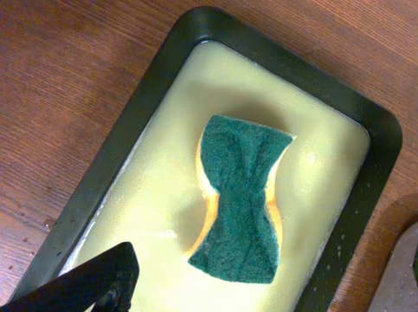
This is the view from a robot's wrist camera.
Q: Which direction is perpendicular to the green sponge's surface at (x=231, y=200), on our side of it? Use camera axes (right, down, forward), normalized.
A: (0.02, -0.01, -1.00)
